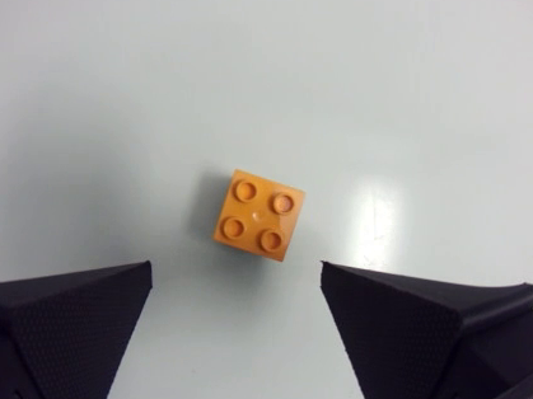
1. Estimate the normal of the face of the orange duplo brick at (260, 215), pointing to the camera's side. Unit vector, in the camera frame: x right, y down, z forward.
x=0.05, y=-0.03, z=-1.00
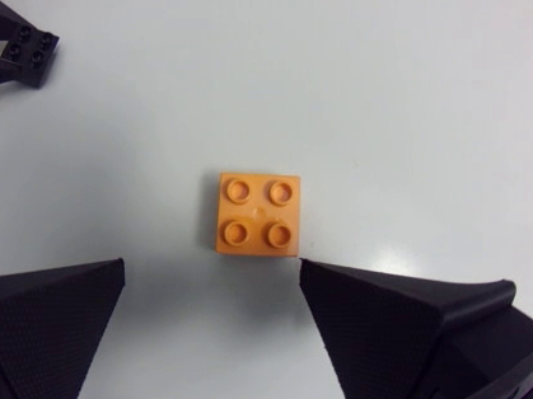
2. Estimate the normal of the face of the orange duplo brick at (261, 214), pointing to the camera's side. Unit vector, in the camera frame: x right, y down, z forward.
x=0.06, y=-0.17, z=-0.98
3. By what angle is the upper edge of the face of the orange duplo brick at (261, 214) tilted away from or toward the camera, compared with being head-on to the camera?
7 degrees away
